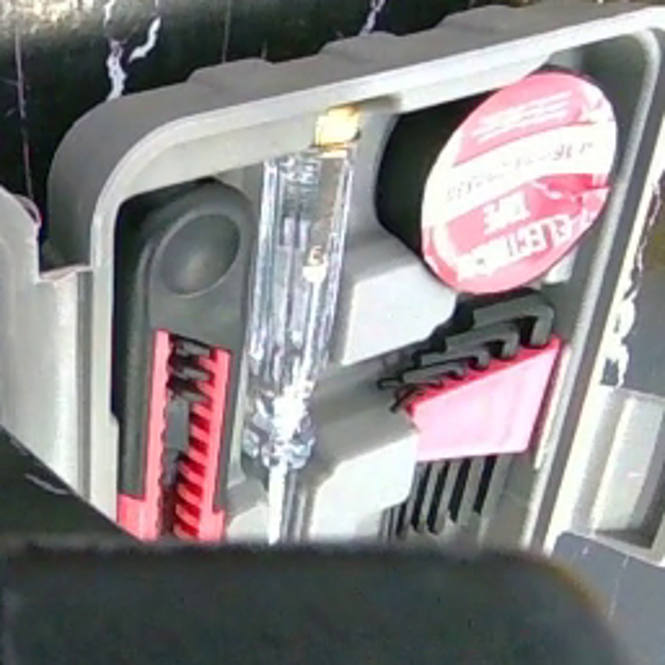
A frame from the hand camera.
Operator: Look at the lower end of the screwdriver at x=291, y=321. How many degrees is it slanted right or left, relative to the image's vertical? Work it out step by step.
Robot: Ends: lower x=268, y=541; upper x=312, y=104
Result: 6 deg left
